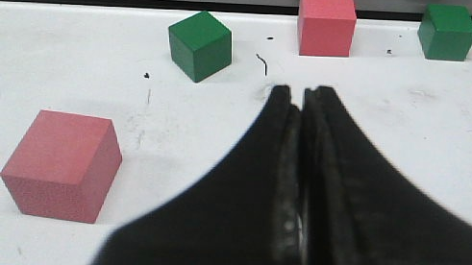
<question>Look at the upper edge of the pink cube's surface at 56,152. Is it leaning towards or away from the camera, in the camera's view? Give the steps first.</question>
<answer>Normal (right, down, forward): [0.01, -0.58, -0.81]
Result: Away.</answer>
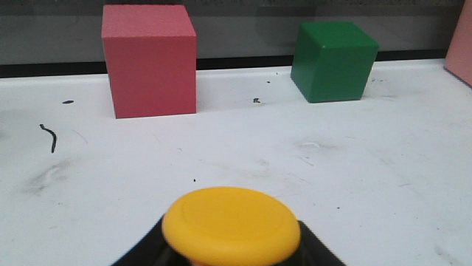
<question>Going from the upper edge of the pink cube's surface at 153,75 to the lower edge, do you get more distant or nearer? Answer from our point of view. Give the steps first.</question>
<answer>Normal (right, down, forward): [0.22, 0.59, -0.77]
Result: More distant.</answer>
